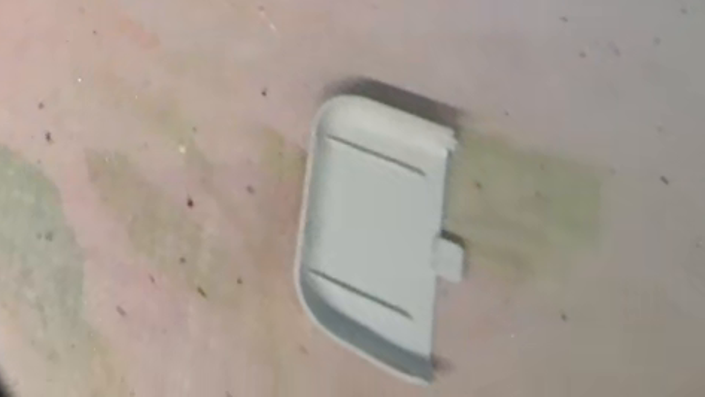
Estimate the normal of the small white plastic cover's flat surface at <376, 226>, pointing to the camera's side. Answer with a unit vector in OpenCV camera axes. (0.12, -0.09, -0.99)
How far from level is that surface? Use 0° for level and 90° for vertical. 1 degree
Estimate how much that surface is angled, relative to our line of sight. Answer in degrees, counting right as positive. 8
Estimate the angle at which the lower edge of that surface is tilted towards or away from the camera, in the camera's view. towards the camera by 5 degrees
